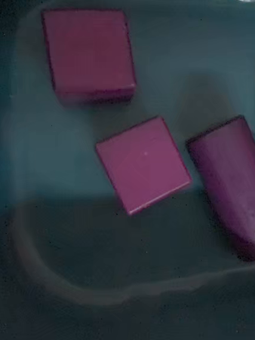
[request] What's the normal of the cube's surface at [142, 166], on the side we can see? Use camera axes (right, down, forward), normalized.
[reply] (0.02, 0.00, -1.00)
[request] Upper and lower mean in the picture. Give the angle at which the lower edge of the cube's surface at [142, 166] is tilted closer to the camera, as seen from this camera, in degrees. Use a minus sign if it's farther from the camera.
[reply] 0
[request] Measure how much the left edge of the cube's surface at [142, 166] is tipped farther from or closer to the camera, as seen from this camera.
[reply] Closer by 3°.
